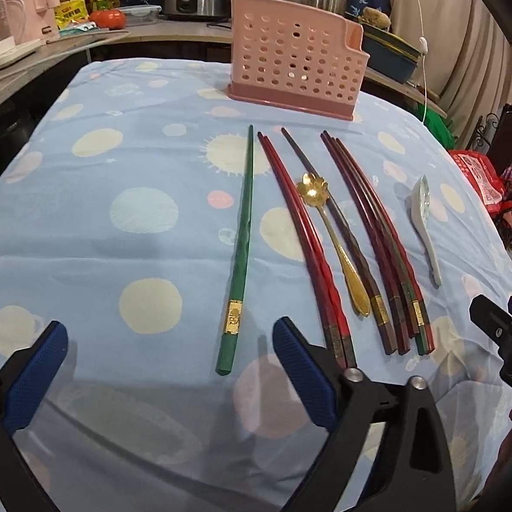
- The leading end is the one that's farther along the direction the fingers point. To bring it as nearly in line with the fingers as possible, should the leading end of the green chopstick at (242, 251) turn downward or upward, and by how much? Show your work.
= Ends: upper (250, 125); lower (222, 375)
Axis, lower to upper (right, down, forward): [0.06, -0.80, 0.59]
Fingers: [-0.32, -0.30, 0.90]
Result: Turn it 39 deg down
